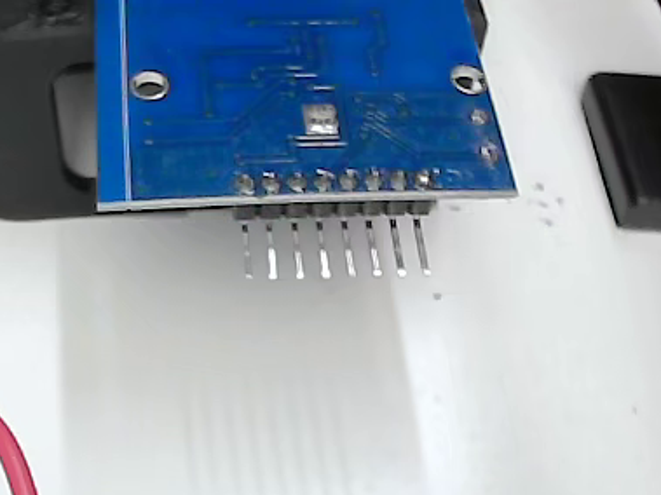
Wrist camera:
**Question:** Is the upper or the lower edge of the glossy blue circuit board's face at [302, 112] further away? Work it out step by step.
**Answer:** Normal (right, down, forward): (0.10, -0.56, -0.83)
Result: the upper edge

